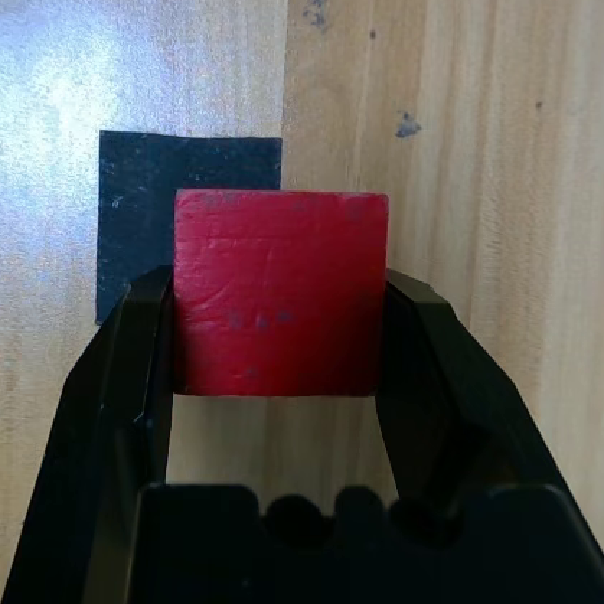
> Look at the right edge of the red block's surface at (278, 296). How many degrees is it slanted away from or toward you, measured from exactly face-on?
Away from me by 8°
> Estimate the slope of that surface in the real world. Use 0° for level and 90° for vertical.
2°
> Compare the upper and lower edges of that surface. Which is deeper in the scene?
The lower edge
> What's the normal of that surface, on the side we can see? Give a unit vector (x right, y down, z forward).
(0.17, 0.18, -0.97)
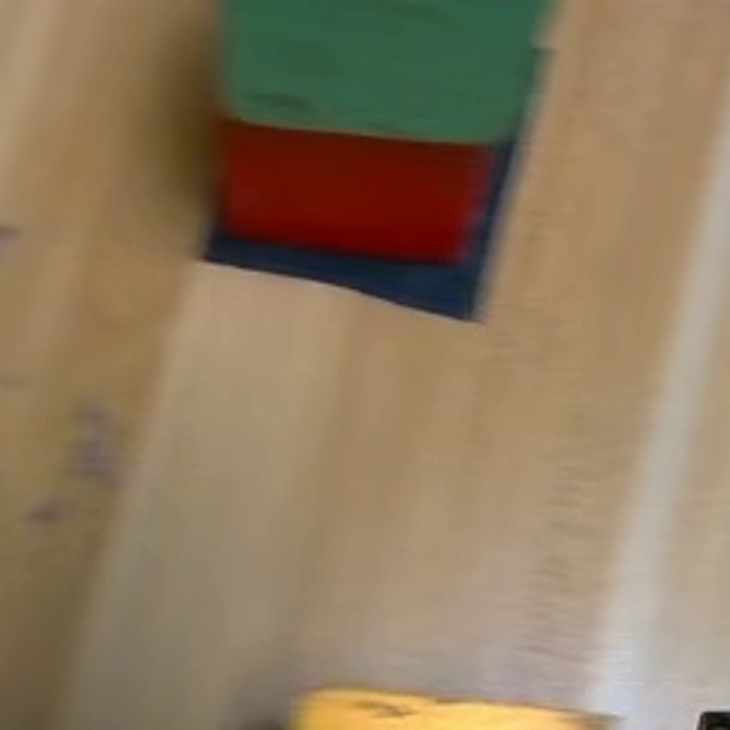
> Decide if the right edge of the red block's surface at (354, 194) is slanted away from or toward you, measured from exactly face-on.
Toward me
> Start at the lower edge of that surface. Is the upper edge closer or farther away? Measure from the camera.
Closer
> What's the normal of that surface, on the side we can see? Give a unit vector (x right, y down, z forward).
(-0.16, 0.85, -0.50)
